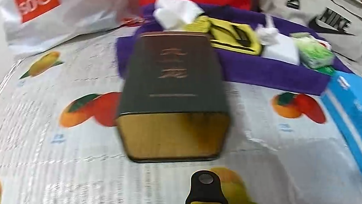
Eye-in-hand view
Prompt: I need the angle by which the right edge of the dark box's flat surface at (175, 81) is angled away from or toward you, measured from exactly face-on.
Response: Away by 1°.

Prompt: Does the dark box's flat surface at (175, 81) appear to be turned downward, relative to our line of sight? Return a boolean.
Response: False

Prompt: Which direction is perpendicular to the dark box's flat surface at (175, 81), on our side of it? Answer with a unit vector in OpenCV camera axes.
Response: [0.03, -0.71, -0.70]

